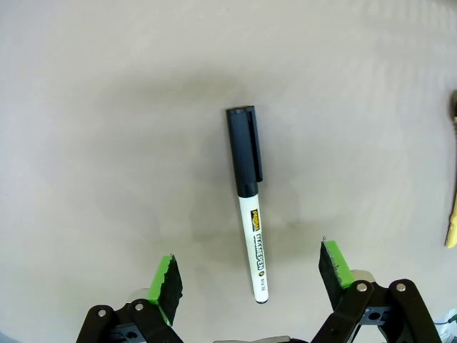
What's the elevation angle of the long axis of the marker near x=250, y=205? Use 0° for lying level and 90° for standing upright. 1°.
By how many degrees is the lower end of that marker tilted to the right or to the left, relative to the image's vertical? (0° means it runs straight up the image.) Right by 6°.
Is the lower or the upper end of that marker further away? Lower.
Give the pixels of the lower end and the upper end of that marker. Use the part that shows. x=260, y=303 and x=238, y=107
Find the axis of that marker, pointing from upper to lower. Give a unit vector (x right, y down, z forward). [0.13, 0.95, 0.30]
